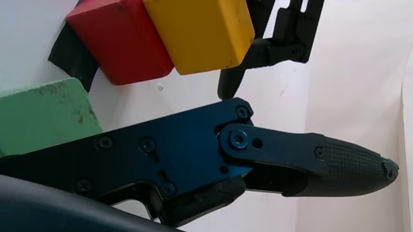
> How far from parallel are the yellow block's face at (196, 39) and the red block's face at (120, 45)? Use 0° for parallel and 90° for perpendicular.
6°
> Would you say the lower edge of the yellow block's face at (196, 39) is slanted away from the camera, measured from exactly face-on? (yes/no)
yes
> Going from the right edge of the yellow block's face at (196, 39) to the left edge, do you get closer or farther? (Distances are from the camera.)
farther
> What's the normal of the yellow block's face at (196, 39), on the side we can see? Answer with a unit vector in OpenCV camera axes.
x=-0.29, y=0.55, z=-0.78
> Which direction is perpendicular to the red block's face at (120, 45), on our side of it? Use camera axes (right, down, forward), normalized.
x=-0.30, y=0.64, z=-0.71
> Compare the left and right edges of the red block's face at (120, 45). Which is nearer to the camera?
right
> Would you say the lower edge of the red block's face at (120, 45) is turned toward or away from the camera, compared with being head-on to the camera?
away
